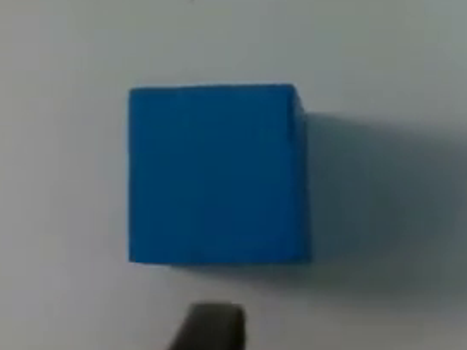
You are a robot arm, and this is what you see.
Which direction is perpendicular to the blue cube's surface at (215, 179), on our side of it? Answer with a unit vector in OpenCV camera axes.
(-0.15, -0.13, -0.98)
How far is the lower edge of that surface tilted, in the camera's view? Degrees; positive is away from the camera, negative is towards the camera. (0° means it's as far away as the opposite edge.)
-7
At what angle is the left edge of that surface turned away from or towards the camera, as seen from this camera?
10 deg away.
